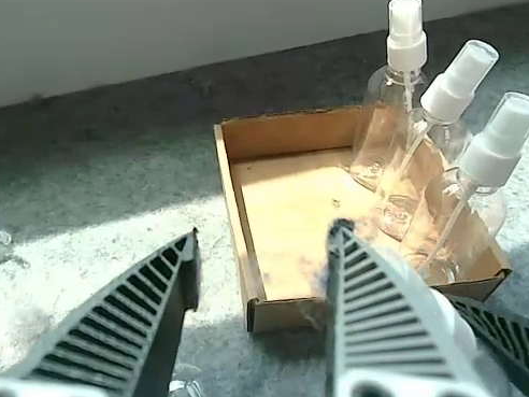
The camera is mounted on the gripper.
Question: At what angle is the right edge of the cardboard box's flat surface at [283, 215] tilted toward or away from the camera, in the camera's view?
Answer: away from the camera by 6 degrees

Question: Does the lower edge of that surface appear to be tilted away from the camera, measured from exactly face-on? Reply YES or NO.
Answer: NO

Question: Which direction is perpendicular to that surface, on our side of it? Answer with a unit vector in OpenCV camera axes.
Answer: [0.05, -0.63, -0.78]

